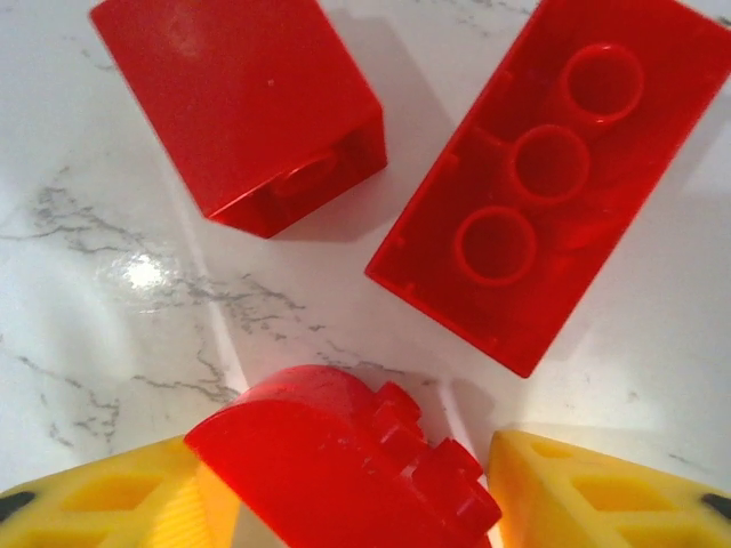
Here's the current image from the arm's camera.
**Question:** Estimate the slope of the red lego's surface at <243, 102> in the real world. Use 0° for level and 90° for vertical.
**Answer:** 0 degrees

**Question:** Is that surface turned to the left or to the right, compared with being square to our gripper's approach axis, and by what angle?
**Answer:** to the left by 5 degrees

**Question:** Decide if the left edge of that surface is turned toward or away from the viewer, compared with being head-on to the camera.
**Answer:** away from the viewer

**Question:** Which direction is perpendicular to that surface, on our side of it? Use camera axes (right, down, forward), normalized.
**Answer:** (-0.08, -0.02, -1.00)

